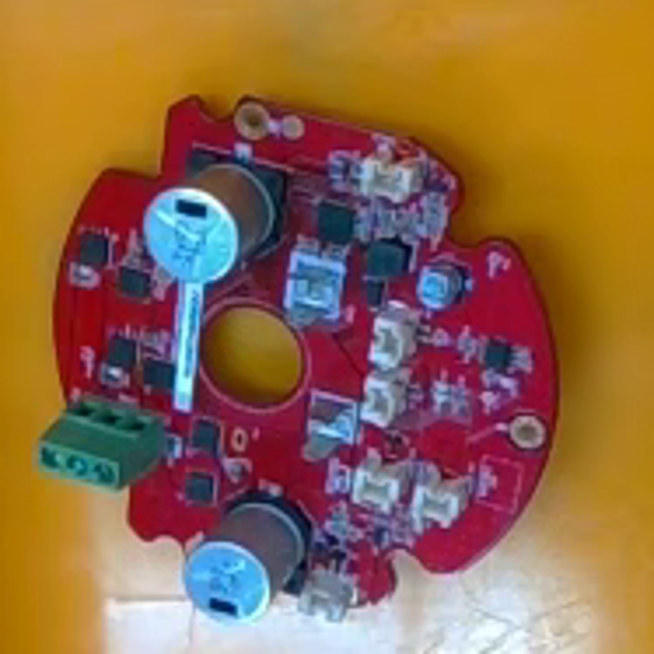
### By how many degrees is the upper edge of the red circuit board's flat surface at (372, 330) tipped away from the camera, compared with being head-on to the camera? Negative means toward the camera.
-24

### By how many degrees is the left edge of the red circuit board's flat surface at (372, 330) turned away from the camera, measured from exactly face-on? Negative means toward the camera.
22

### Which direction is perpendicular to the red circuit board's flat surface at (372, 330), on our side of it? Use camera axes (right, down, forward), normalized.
x=-0.37, y=0.38, z=-0.85

